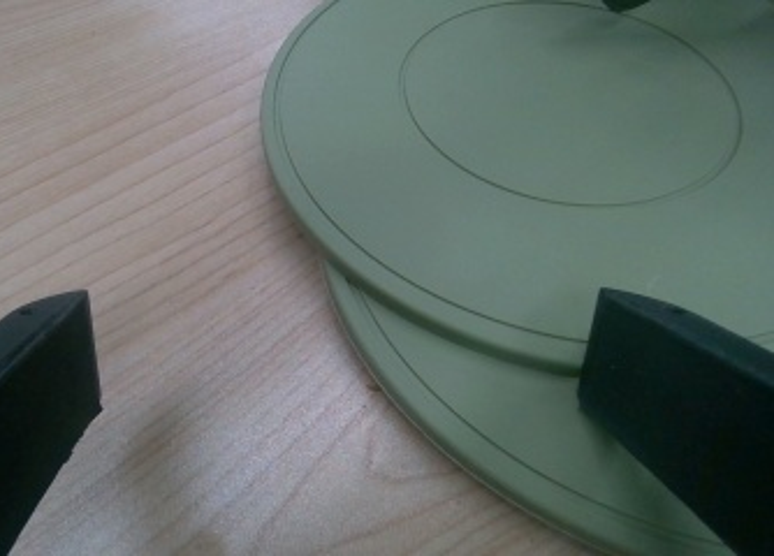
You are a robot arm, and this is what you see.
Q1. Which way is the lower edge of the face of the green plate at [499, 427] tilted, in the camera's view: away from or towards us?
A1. Towards.

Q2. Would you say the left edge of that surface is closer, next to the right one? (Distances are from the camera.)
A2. Yes.

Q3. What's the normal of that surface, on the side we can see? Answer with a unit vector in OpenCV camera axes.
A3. x=0.19, y=-0.58, z=-0.79

